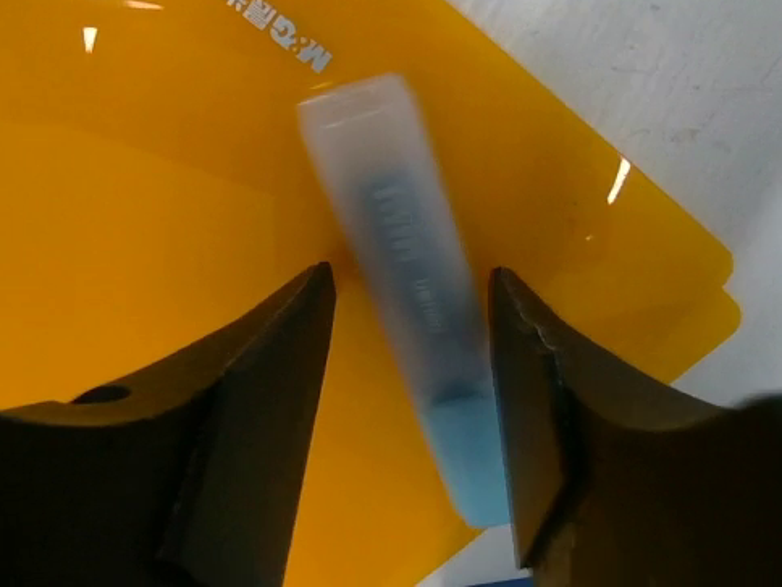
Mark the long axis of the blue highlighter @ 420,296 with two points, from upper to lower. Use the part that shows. 350,84 and 496,526
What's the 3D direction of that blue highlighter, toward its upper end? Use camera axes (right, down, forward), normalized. (-0.30, -0.87, -0.39)
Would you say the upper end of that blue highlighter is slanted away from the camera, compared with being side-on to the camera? no
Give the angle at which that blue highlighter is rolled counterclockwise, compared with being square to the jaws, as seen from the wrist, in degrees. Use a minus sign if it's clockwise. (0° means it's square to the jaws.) 20
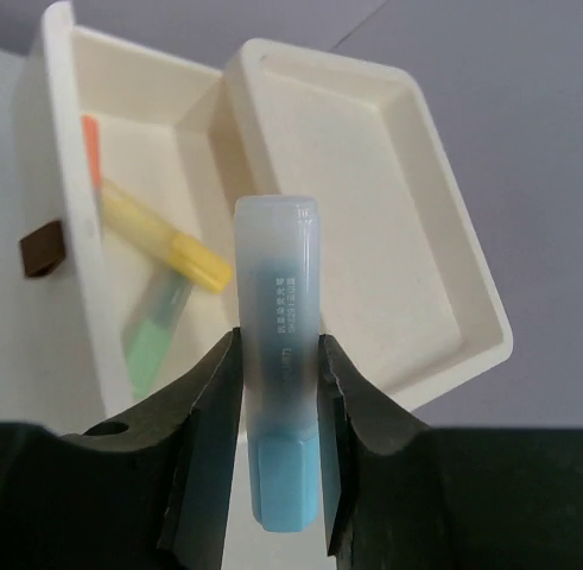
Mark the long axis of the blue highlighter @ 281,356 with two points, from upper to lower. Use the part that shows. 278,195 and 286,532
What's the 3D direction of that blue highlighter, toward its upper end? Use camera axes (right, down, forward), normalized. (-0.02, -0.96, -0.29)
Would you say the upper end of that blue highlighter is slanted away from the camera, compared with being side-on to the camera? no
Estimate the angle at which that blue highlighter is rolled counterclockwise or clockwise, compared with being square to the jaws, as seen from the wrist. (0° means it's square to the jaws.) counterclockwise by 1 deg
